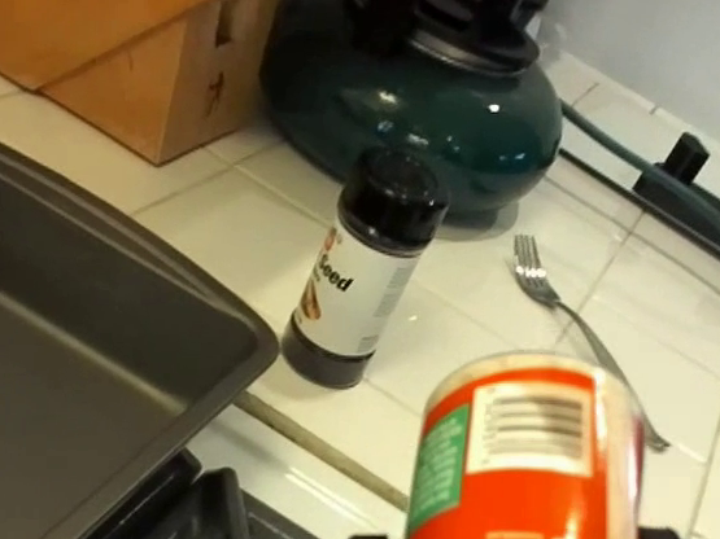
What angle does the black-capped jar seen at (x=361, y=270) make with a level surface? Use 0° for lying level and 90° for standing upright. 87 degrees.
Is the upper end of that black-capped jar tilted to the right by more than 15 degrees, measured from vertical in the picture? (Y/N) Y
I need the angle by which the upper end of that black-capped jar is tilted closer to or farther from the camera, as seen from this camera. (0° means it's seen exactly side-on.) Closer to the camera by 30 degrees.
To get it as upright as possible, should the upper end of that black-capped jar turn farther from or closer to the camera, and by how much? Turn it farther from the camera by 3 degrees.
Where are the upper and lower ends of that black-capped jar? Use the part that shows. (x=412, y=154) and (x=313, y=381)
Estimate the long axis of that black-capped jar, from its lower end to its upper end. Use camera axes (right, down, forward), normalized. [0.35, -0.80, -0.49]
